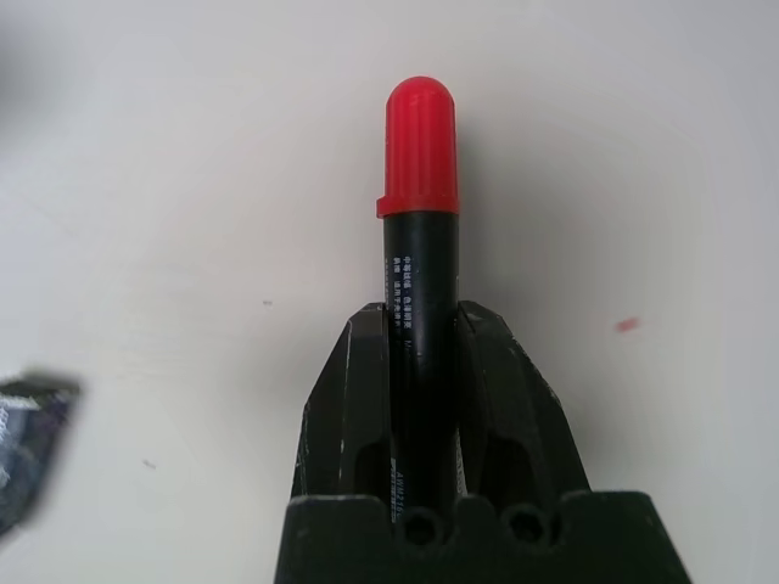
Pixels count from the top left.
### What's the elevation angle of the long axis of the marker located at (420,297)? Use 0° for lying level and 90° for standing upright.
3°

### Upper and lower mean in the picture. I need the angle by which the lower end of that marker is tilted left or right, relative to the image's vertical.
right by 1°

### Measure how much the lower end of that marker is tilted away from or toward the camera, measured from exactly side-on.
toward by 4°

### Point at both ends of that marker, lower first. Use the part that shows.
(422,520) and (417,77)

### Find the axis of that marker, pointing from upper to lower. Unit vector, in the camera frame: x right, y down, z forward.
x=0.01, y=1.00, z=-0.08

